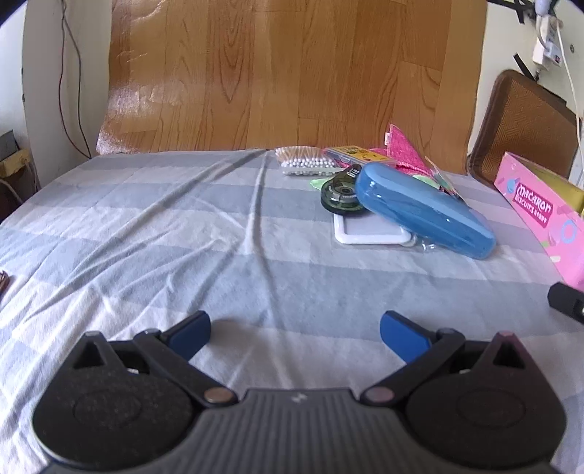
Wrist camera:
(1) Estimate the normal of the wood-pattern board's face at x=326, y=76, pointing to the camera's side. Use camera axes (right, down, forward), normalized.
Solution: x=-0.04, y=0.56, z=-0.82
